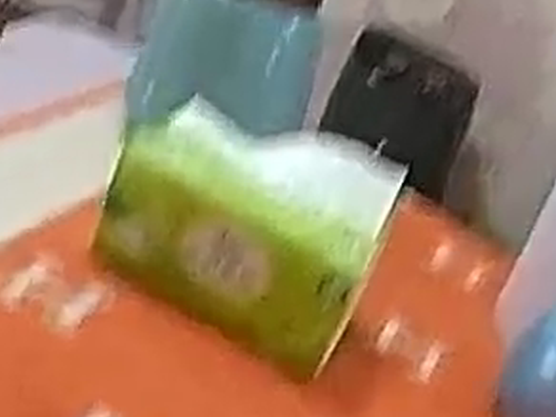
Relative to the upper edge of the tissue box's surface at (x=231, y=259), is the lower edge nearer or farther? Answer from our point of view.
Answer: Farther.
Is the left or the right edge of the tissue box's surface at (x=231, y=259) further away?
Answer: Left.
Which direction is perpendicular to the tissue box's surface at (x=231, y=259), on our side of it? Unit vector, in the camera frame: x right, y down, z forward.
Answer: [-0.25, 0.18, -0.95]
